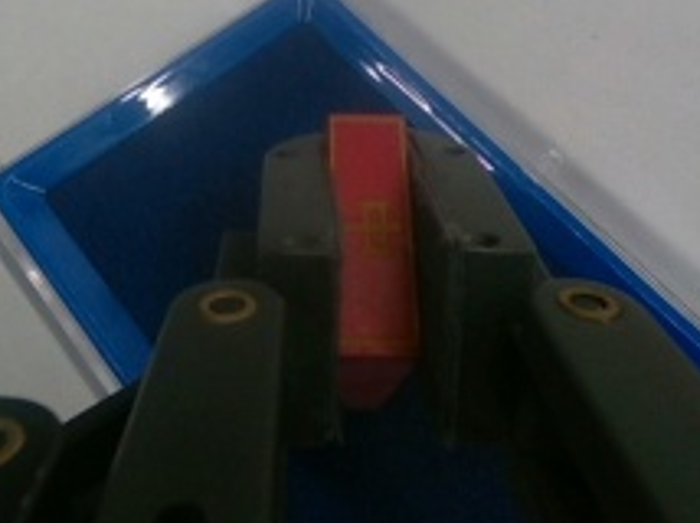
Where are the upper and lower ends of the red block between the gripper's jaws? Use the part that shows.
(372,114) and (380,407)

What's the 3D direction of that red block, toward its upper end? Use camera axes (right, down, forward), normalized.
(0.00, -0.92, 0.40)

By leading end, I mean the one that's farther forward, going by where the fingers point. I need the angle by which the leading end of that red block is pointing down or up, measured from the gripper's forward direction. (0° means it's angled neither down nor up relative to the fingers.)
41° up.

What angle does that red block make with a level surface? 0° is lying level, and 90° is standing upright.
4°.

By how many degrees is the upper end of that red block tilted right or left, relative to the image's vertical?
2° left.

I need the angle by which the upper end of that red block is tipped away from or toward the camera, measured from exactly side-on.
25° away.

